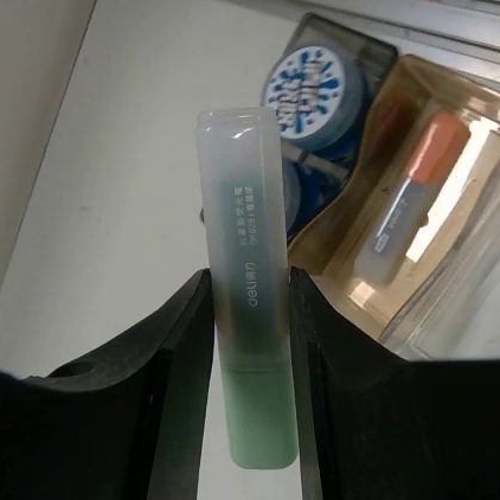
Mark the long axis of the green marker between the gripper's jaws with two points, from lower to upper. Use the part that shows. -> (263, 470) and (236, 109)
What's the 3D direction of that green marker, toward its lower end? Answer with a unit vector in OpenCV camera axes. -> (0.07, 0.96, 0.27)
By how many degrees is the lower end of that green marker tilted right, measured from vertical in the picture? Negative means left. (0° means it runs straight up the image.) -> 4
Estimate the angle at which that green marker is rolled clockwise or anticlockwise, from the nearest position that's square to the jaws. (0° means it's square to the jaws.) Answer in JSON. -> {"direction": "anticlockwise", "degrees": 3}
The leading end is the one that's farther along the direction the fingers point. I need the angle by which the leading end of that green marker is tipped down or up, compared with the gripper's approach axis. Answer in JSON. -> {"direction": "up", "degrees": 52}
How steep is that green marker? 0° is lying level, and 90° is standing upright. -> 17°
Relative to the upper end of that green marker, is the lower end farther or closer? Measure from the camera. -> farther
